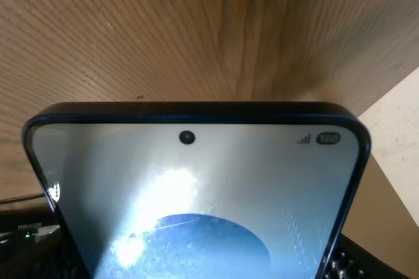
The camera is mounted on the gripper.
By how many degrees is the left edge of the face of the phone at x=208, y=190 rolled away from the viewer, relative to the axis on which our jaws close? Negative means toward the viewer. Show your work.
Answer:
Normal (right, down, forward): x=-0.04, y=0.46, z=-0.89
Line between the fingertips: x=1.00, y=0.01, z=0.03
Result: 3
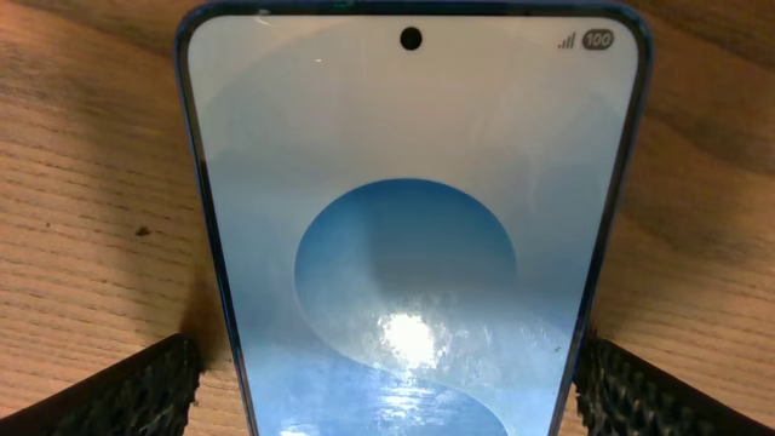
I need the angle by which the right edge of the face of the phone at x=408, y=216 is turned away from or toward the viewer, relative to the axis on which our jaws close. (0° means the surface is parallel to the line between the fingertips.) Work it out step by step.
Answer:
Normal (right, down, forward): x=-0.04, y=0.36, z=-0.93
Line between the fingertips: x=1.00, y=0.01, z=-0.01
Result: 2 degrees toward the viewer.
